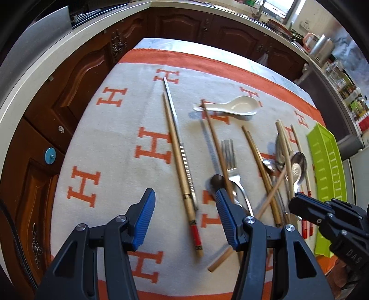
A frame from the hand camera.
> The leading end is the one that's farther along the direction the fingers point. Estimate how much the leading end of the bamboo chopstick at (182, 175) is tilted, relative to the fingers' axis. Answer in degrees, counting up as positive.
53
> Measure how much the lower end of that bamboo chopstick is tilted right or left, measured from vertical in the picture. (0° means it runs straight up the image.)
13° right
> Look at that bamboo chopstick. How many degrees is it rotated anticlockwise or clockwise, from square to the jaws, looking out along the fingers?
15° anticlockwise
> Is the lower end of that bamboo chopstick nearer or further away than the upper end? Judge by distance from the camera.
nearer
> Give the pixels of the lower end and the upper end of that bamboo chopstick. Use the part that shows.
(200, 256) and (164, 92)
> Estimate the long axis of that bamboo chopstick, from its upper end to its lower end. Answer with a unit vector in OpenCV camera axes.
[0.22, 0.89, -0.40]
